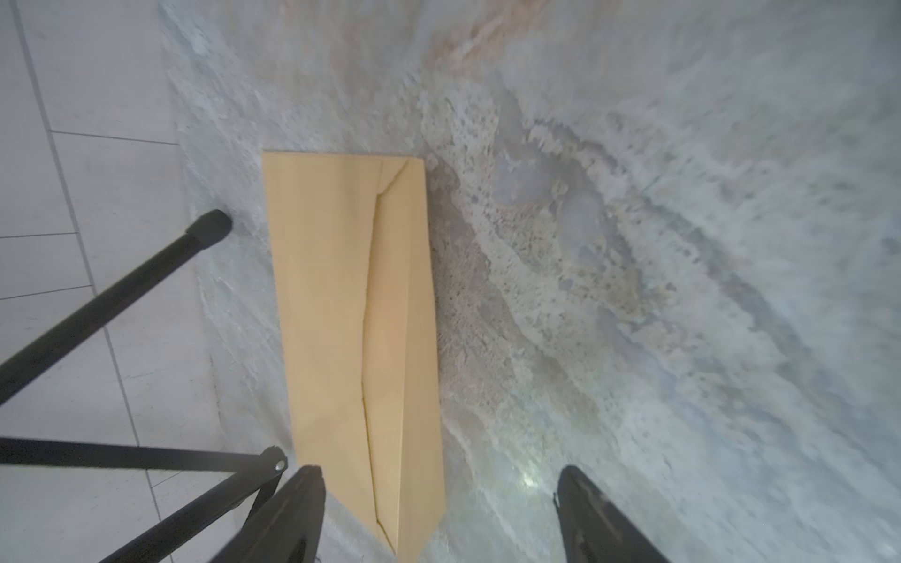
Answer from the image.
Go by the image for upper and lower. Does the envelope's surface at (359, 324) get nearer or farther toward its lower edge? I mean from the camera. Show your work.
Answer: Normal (right, down, forward): (-0.57, 0.17, -0.80)
Result: farther
